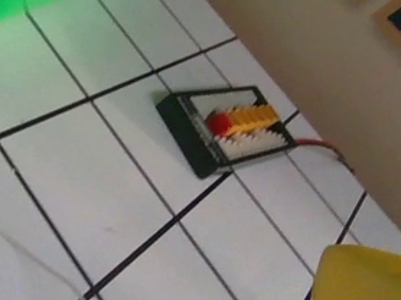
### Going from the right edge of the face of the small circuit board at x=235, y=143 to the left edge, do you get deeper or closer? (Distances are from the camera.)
closer

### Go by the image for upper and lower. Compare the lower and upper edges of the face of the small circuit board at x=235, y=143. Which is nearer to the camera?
the lower edge

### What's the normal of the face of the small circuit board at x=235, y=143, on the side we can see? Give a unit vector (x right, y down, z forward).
[0.71, -0.51, -0.49]

